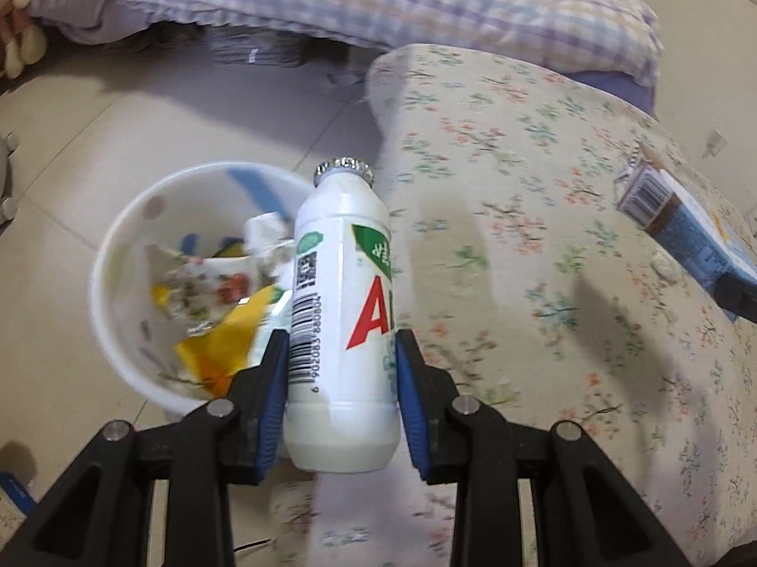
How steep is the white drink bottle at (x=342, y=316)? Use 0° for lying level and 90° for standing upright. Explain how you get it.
Ends: lower (x=340, y=472); upper (x=343, y=158)
Axis, upper to lower (right, down, forward): x=0.03, y=0.93, z=-0.37
Up: x=0.20, y=-0.43, z=-0.88
Result: 4 deg

